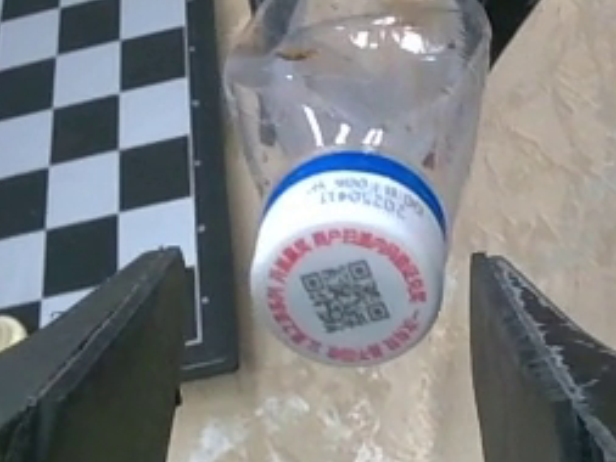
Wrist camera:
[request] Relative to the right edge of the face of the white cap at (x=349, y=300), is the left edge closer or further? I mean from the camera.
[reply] further
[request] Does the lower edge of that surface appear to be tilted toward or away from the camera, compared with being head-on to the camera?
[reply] away from the camera
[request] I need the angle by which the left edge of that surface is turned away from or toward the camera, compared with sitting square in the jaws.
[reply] 6 degrees away from the camera
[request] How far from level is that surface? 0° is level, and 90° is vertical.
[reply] 60 degrees
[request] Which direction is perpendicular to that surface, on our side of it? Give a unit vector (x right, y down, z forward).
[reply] x=-0.15, y=0.52, z=-0.84
